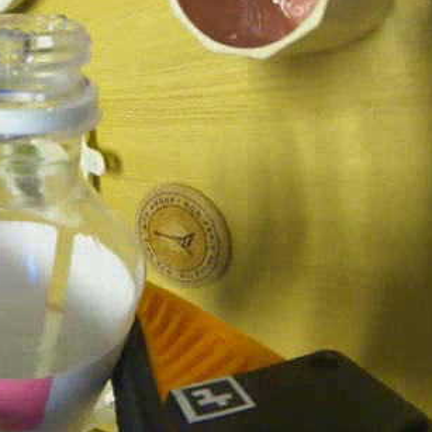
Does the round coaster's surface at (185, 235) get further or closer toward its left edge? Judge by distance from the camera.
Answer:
Further.
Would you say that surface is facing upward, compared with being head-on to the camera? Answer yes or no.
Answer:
No.
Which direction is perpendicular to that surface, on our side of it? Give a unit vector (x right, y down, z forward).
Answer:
[-0.61, 0.21, -0.77]
